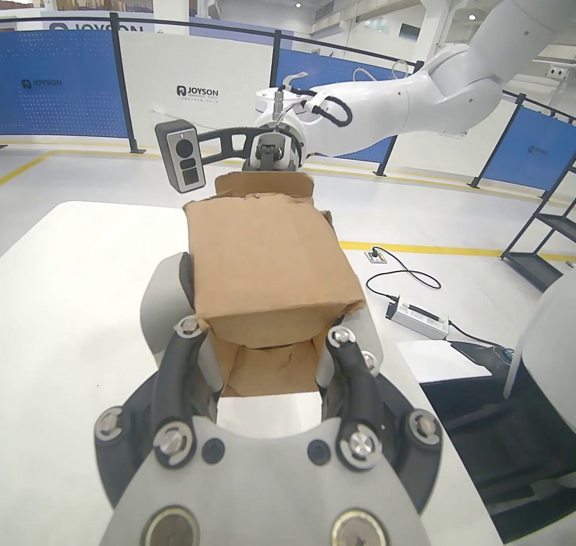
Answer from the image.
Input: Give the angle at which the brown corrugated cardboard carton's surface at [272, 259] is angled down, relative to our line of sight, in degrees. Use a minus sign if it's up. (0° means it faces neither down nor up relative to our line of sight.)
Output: -42
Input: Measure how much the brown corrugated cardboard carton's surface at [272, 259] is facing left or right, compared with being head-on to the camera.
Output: Right by 4 degrees.
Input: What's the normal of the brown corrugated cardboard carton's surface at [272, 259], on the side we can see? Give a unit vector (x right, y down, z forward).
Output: [0.11, -0.62, -0.78]
